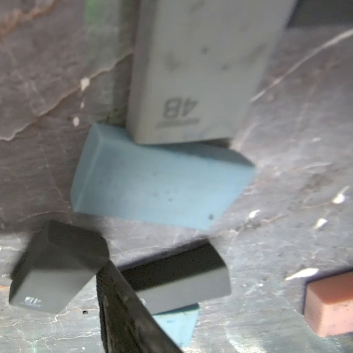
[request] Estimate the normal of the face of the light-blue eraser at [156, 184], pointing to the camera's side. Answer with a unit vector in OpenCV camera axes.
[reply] (0.42, 0.62, -0.66)
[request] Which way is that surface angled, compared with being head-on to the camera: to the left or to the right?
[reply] to the right
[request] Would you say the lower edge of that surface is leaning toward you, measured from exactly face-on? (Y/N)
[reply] N
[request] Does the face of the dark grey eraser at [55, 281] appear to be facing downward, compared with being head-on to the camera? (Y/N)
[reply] Y
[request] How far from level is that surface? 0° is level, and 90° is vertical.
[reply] 3°
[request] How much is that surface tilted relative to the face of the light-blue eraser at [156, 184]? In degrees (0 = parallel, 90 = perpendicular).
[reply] 2°
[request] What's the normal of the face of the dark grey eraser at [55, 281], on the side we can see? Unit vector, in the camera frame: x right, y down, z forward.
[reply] (0.39, 0.61, -0.69)
